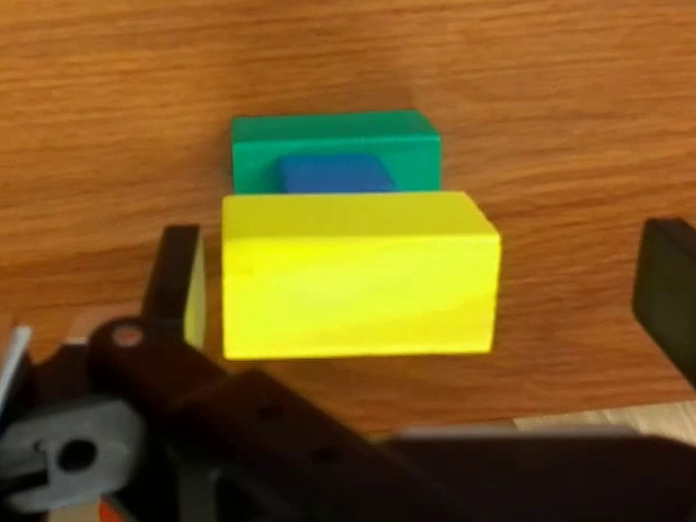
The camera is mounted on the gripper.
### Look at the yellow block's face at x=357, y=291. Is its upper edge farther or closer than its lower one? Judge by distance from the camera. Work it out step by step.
Normal (right, down, forward): x=0.11, y=0.43, z=-0.90
Result: Closer.

